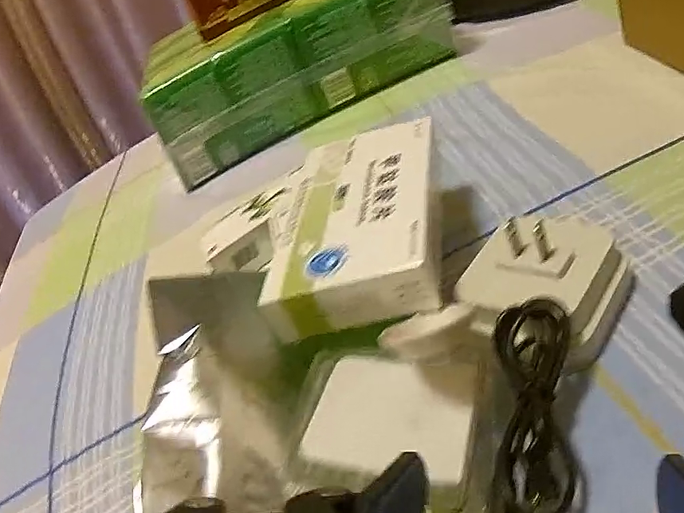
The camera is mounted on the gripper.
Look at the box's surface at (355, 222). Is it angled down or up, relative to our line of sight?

Up.

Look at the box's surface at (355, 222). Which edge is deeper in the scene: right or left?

Left.

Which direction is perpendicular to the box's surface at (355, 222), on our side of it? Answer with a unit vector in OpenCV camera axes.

[-0.37, -0.73, -0.58]

